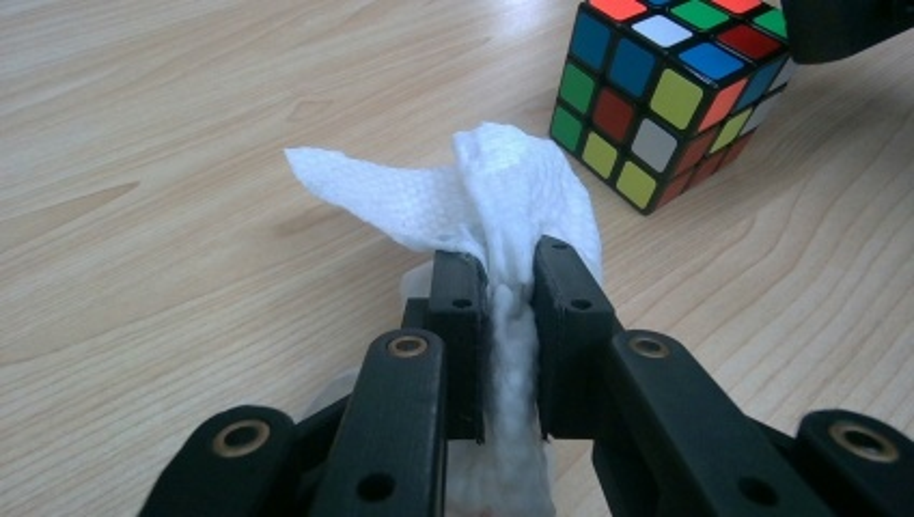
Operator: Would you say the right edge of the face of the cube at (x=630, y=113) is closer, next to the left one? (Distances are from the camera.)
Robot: Yes.
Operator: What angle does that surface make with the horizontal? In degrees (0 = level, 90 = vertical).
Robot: 89 degrees.
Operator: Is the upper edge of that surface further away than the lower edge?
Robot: No.
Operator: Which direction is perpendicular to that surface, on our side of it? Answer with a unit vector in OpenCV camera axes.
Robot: [-0.79, 0.48, -0.38]
